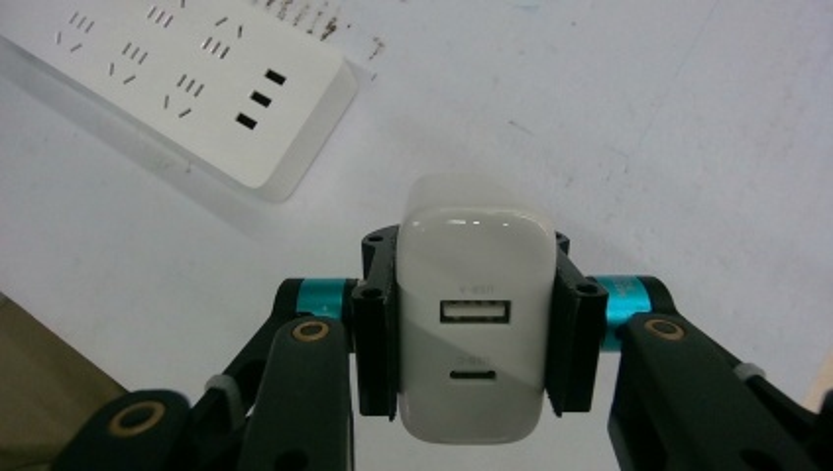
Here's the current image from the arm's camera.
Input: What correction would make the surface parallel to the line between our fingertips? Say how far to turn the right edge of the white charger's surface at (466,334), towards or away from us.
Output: 0°
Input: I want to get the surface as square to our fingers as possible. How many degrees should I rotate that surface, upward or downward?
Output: turn it 4° downward
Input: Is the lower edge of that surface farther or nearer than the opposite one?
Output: farther
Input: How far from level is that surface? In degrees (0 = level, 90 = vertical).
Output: 25°
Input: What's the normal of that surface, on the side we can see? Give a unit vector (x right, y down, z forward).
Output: [0.00, 0.25, -0.97]
